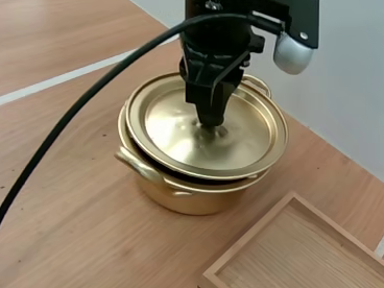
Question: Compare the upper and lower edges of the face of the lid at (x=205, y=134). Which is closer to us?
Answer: Lower.

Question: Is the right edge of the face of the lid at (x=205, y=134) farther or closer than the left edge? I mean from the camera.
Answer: Farther.

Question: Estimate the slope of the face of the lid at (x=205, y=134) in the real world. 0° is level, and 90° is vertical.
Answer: 2 degrees.

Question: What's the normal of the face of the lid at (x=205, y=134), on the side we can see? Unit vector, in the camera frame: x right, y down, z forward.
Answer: (0.17, -0.69, -0.71)

